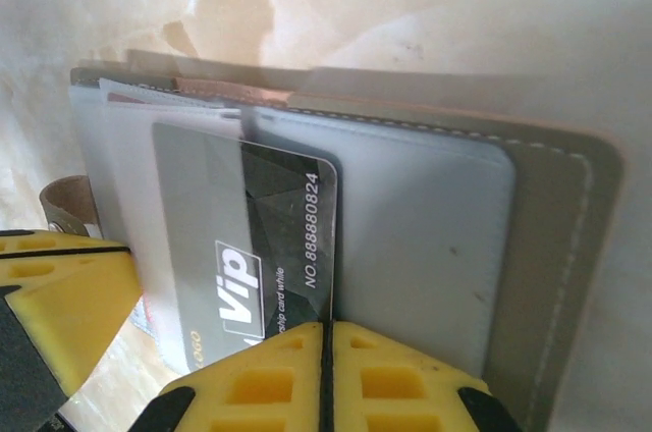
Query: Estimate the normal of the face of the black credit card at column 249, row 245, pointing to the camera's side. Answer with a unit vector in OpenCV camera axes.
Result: x=-0.55, y=0.34, z=-0.76
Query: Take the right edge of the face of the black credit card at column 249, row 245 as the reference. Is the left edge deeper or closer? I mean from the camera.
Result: Deeper.
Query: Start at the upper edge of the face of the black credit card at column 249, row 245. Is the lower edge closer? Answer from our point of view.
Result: No.
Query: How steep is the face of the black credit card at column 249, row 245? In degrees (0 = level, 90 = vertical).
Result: 2°.
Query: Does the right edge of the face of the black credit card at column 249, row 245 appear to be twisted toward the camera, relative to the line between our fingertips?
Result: Yes.
